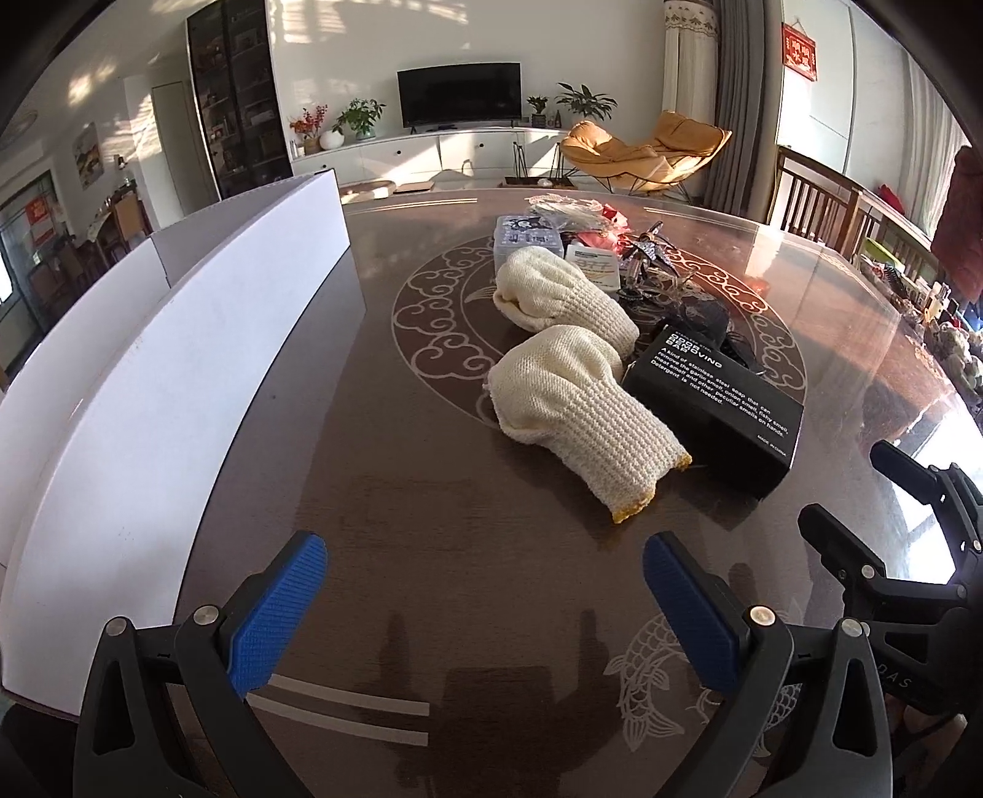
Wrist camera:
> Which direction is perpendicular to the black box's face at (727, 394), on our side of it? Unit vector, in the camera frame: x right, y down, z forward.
x=-0.04, y=-0.69, z=-0.72
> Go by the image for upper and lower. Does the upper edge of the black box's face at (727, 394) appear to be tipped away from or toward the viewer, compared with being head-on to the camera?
away from the viewer
